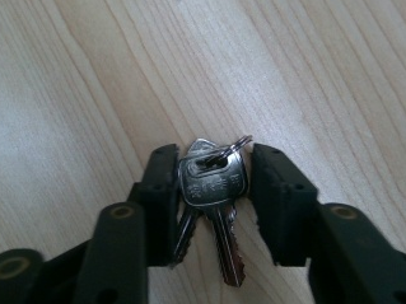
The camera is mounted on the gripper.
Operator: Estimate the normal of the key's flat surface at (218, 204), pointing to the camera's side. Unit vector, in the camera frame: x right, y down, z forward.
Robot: x=0.10, y=0.03, z=-0.99
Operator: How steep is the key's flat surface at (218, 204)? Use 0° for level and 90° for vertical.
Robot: 5 degrees
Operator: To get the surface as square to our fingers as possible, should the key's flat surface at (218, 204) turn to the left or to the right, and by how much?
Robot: turn it to the left by 3 degrees
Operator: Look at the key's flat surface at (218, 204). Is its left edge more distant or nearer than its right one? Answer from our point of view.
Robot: nearer
